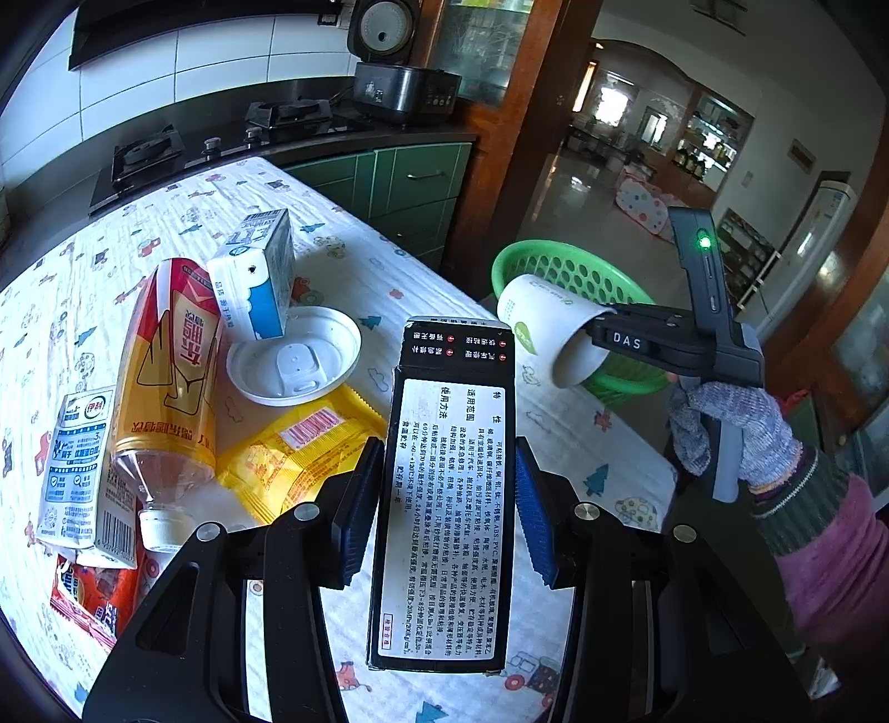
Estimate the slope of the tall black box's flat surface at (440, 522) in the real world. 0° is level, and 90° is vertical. 11 deg
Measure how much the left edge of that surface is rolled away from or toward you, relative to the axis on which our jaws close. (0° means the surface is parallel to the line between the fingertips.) toward by 5 deg
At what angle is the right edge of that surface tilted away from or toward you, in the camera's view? away by 5 deg
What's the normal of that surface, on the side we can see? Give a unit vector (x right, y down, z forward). x=0.09, y=-0.51, z=-0.86
